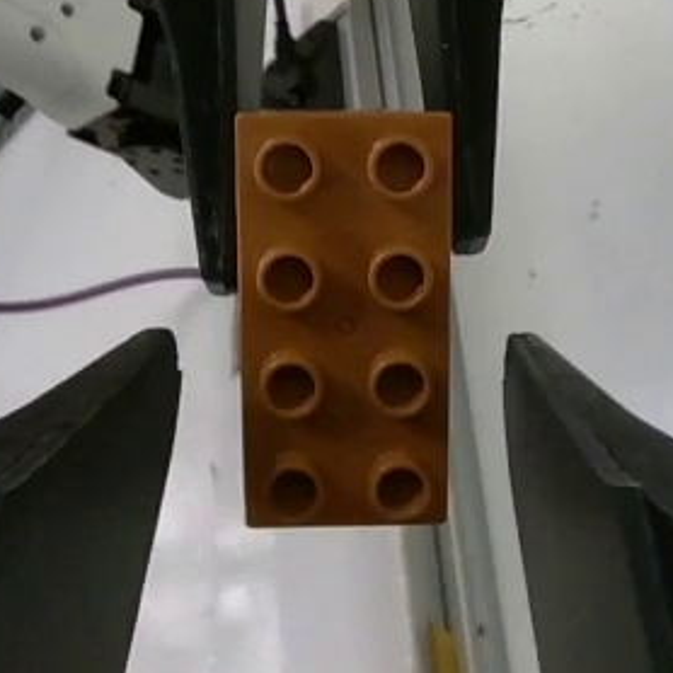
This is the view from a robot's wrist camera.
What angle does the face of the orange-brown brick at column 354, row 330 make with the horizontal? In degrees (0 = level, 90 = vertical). 57°
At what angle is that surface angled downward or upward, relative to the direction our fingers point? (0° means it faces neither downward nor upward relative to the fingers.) up by 44°
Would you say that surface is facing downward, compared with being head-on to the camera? yes
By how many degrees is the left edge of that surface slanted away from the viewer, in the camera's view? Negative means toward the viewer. -2
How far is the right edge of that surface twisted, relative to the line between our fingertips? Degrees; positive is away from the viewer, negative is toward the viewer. 3
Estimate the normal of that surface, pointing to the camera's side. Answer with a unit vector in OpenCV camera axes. [0.01, 0.21, -0.98]
